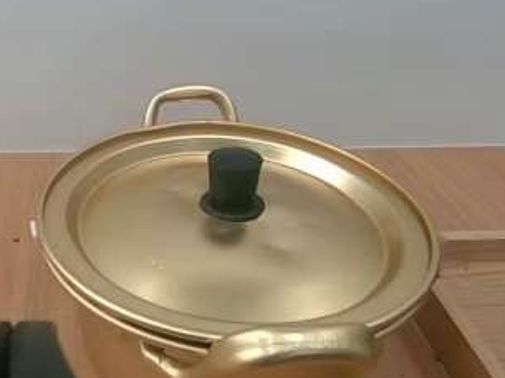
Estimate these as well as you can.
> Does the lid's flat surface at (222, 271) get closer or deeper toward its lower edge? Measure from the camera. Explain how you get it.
Normal (right, down, forward): x=0.13, y=-0.84, z=-0.52
Result: Closer
